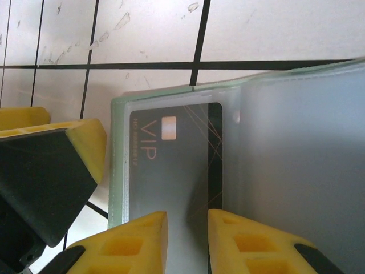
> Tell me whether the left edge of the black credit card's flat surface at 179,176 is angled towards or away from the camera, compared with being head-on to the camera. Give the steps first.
Normal (right, down, forward): [-0.58, -0.04, -0.82]
Result: away
